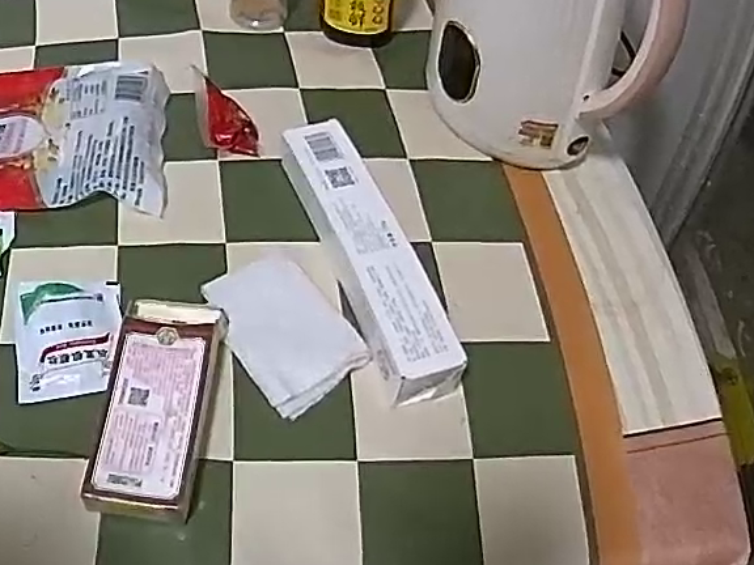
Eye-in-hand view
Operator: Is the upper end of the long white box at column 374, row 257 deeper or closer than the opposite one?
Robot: deeper
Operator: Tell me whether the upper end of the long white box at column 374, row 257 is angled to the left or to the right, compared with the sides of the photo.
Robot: left
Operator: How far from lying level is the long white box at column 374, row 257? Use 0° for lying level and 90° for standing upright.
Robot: 1 degree
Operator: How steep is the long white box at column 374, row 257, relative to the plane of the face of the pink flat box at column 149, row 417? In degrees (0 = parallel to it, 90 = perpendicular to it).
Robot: 0 degrees
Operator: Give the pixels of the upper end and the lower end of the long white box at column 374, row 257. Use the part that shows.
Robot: column 299, row 121 and column 439, row 398
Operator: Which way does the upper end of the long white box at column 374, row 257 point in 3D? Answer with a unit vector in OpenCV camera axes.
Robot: [-0.39, -0.76, 0.52]
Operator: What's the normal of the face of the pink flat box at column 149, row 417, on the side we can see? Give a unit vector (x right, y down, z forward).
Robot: [0.16, -0.62, -0.77]
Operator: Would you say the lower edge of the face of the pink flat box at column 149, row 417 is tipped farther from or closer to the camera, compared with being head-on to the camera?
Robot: closer
